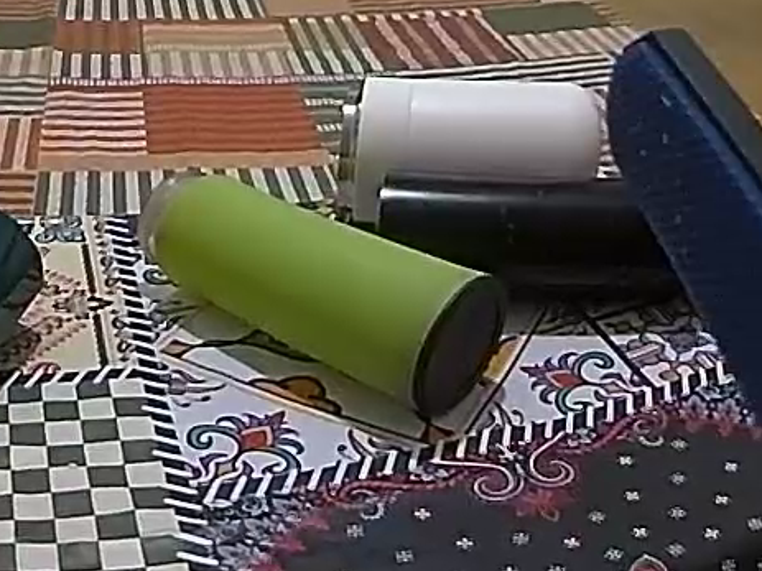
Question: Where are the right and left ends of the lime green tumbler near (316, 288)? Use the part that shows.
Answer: (488, 366) and (148, 200)

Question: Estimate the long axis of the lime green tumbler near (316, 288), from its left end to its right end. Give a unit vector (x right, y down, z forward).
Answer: x=0.77, y=0.38, z=-0.51

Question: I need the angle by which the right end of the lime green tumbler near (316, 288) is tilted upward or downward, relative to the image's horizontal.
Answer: 26 degrees down

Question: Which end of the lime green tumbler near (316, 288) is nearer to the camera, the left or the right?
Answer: right

